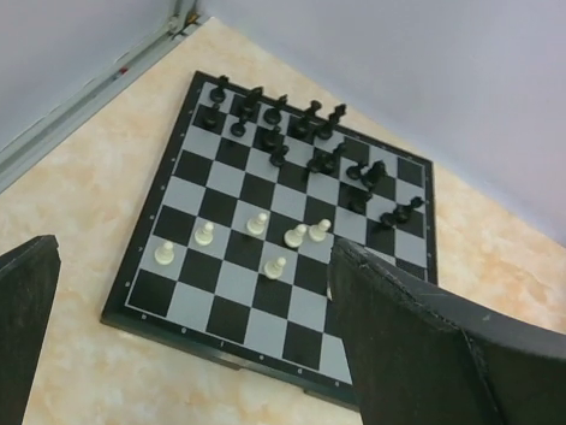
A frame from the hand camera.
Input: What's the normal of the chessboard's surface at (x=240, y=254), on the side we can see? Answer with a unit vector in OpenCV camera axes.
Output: x=0.39, y=-0.48, z=-0.79
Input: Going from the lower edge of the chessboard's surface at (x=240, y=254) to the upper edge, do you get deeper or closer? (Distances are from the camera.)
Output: Deeper.
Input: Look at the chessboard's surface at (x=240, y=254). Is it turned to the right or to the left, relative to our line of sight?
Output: Right.
